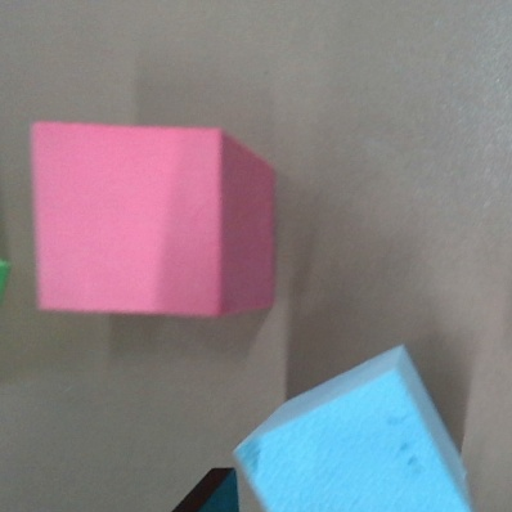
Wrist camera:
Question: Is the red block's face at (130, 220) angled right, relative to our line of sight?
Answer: No

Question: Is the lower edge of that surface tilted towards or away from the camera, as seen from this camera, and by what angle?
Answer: Towards by 4 degrees

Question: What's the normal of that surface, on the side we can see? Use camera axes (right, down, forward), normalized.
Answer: (-0.30, -0.01, -0.95)

